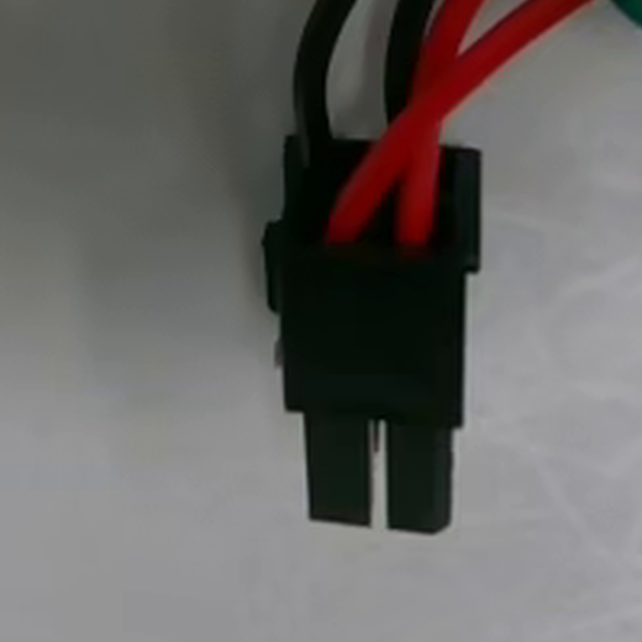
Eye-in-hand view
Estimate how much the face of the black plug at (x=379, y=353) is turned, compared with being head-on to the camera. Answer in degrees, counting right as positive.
0
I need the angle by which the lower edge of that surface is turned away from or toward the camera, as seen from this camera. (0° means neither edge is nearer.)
41 degrees away
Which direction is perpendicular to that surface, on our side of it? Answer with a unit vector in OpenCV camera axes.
x=-0.04, y=0.64, z=-0.77
